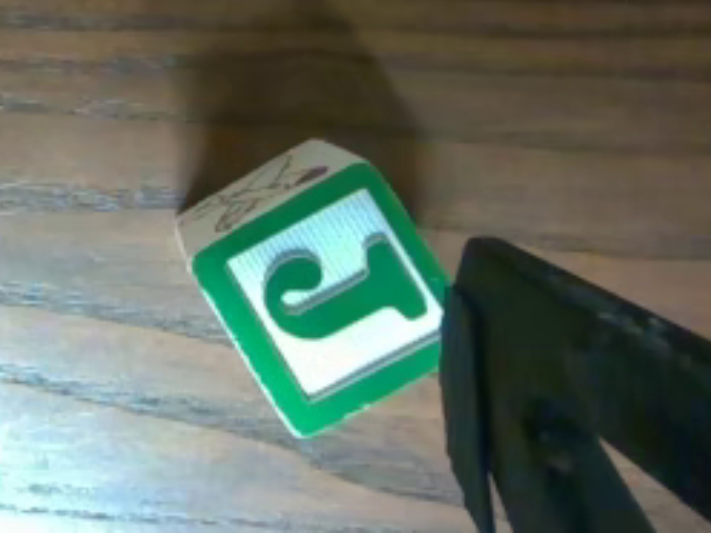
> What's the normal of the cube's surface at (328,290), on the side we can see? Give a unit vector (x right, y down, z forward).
[0.23, 0.20, -0.95]
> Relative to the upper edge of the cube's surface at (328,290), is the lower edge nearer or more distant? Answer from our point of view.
More distant
